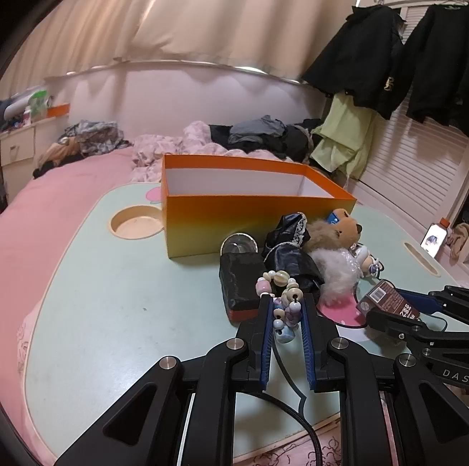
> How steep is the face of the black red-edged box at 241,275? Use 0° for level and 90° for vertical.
3°
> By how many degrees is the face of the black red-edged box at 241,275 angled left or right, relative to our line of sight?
Right by 8°
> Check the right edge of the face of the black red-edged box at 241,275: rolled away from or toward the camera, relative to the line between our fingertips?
Away
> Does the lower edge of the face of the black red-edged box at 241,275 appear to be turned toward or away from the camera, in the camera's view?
Toward
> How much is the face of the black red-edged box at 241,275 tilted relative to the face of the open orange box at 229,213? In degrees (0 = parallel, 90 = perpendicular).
89°
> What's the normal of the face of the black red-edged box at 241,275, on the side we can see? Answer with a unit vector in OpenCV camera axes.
x=0.10, y=-0.82, z=-0.57
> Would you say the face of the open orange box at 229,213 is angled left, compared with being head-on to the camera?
No
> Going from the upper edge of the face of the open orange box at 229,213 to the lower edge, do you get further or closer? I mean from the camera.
Further
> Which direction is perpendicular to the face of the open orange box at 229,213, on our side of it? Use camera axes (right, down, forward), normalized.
x=0.33, y=0.58, z=-0.74
